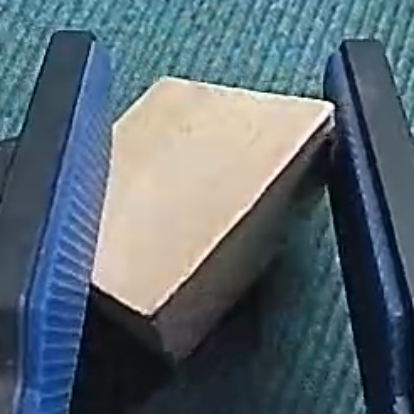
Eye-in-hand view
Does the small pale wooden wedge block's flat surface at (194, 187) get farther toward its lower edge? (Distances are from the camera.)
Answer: no
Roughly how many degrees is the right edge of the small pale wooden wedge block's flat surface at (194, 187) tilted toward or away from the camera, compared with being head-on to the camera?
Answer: toward by 4 degrees
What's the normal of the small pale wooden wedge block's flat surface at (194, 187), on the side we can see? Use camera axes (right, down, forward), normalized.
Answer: x=-0.04, y=-0.49, z=-0.87
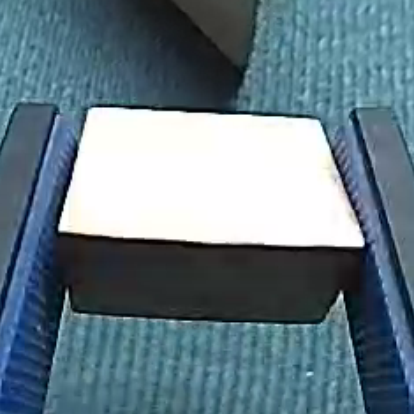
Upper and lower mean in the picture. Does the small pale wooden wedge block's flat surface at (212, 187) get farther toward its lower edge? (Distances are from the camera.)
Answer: no
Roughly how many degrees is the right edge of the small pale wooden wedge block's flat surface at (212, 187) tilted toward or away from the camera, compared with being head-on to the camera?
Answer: away by 3 degrees
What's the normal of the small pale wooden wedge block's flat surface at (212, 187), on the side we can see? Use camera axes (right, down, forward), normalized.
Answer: x=0.03, y=-0.81, z=-0.58
